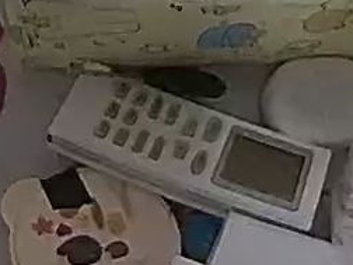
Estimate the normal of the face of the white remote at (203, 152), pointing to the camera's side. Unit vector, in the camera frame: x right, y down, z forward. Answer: x=0.21, y=-0.51, z=-0.83
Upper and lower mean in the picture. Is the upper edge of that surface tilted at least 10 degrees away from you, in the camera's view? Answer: Yes.
